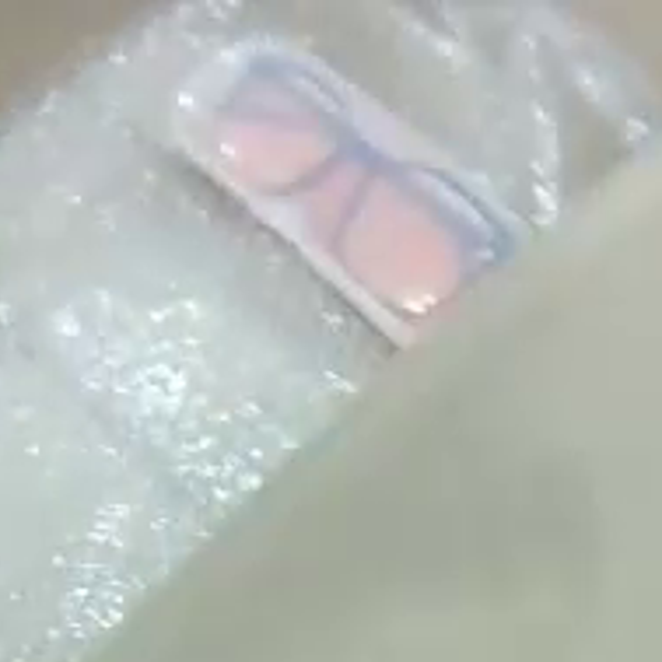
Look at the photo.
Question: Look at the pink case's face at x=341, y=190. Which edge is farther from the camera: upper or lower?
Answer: upper

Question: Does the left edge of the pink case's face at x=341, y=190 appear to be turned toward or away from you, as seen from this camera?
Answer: away

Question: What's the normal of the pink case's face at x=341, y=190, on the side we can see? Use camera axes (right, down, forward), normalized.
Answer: [-0.28, -0.41, -0.87]

